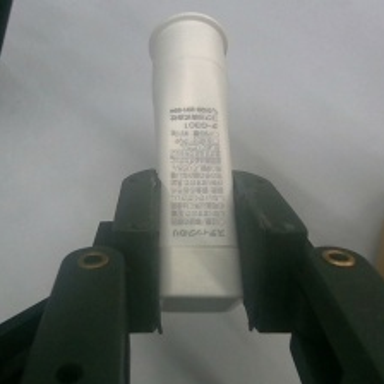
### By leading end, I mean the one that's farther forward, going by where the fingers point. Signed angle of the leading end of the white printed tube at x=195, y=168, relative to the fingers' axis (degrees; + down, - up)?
-53

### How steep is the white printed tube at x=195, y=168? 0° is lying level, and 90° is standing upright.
13°

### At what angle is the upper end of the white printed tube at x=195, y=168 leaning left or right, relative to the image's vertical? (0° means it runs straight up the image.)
4° left

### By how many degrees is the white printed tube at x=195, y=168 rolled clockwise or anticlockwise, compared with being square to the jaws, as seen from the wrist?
3° anticlockwise

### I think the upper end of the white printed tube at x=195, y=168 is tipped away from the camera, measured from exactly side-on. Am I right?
Yes

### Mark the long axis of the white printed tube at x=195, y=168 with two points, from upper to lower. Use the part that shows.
x=184, y=14 and x=204, y=311

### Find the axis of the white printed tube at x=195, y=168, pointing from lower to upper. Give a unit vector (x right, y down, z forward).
(-0.06, -0.93, 0.36)

